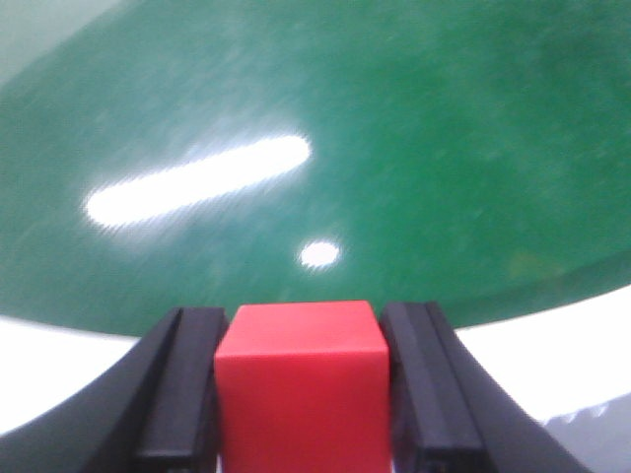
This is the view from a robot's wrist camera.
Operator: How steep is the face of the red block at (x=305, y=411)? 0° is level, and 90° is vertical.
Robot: 42°
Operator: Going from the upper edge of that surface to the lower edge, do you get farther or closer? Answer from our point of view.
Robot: Farther
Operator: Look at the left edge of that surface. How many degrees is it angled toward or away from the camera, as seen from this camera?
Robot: 4° toward
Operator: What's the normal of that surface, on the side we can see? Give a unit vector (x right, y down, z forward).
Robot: x=0.08, y=0.23, z=-0.97
